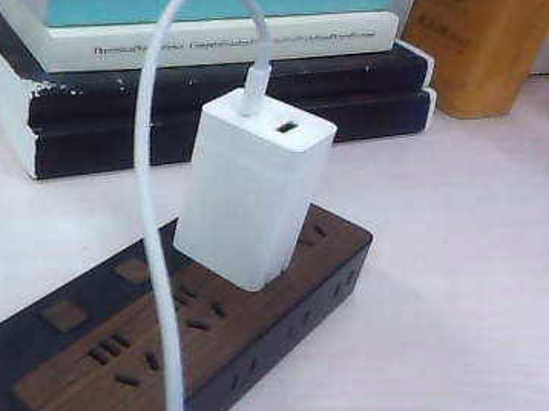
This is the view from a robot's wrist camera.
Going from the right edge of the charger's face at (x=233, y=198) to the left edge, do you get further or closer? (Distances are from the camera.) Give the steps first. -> Normal (right, down, forward): x=-0.51, y=0.32, z=-0.80
Result: Further.
